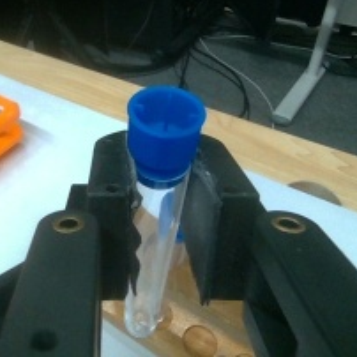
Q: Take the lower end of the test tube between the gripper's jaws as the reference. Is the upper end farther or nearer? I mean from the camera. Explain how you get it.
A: Ends: upper (169,87); lower (145,338)
Axis, lower to upper (right, down, forward): [0.10, -0.68, -0.72]
Result: nearer
